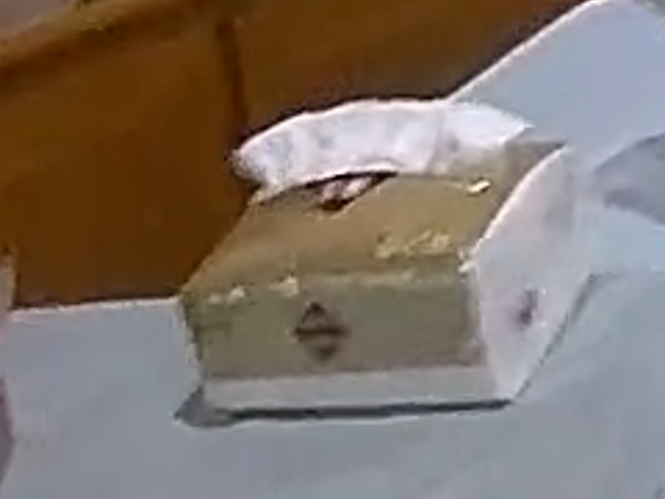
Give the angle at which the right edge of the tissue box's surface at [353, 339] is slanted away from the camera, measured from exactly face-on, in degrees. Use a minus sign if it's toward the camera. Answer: -31
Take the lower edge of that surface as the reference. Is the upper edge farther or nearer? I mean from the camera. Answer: Nearer
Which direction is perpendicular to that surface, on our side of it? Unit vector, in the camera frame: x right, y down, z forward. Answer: [-0.50, 0.31, -0.81]
